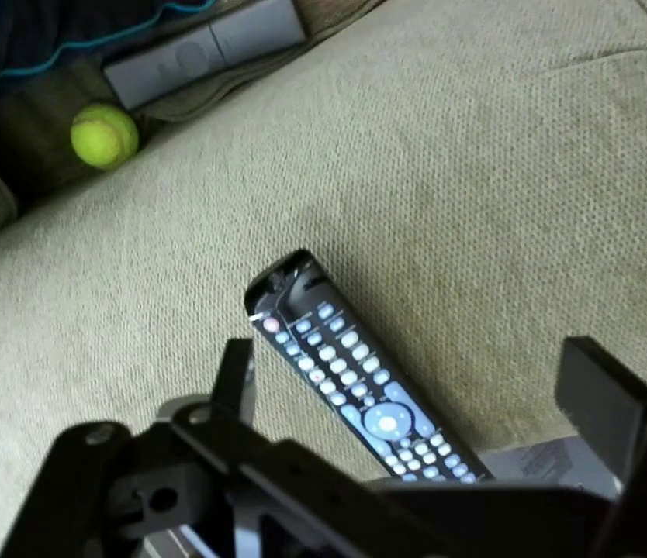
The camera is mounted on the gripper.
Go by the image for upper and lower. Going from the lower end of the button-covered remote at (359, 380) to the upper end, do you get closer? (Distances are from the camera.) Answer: Yes
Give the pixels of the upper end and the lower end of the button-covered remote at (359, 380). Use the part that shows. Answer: (264, 271) and (465, 500)
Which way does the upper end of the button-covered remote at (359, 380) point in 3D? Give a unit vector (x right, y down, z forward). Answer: (-0.61, -0.73, -0.30)
